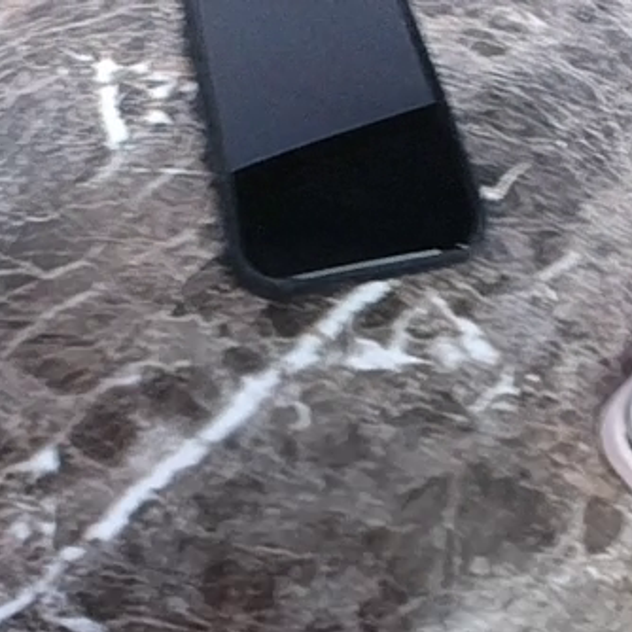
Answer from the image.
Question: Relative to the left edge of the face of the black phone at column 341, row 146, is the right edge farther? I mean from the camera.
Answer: yes

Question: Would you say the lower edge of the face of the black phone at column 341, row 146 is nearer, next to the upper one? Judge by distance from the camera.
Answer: yes

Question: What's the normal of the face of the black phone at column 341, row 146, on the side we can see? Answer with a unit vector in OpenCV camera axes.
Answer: x=0.10, y=-0.31, z=-0.94

